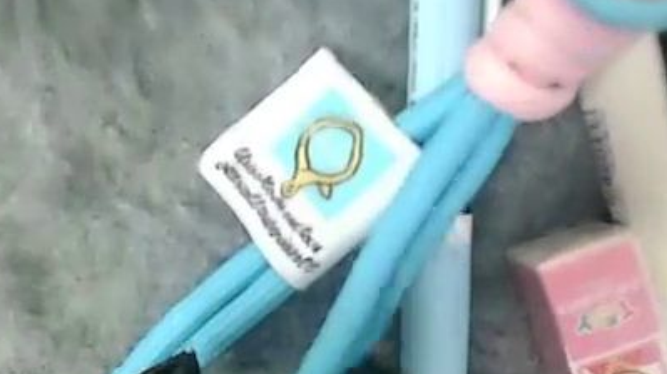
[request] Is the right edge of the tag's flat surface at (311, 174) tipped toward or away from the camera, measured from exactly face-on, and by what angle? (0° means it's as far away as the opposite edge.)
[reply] 3° toward the camera
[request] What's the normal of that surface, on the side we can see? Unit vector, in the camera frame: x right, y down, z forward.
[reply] (-0.03, 0.04, -1.00)
